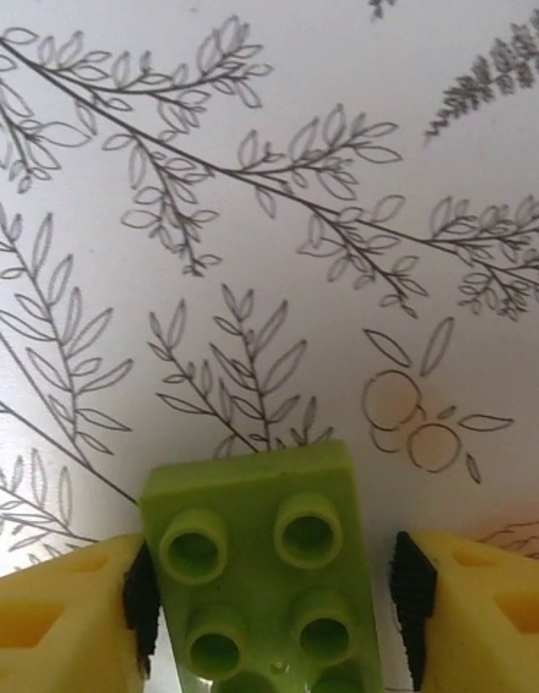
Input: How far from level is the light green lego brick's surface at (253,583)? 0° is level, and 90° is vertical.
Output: 2°
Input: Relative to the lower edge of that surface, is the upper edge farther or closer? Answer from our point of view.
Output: Closer
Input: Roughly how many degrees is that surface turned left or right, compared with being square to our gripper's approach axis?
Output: 0°
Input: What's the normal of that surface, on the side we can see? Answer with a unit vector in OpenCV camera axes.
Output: (0.00, 0.17, -0.99)
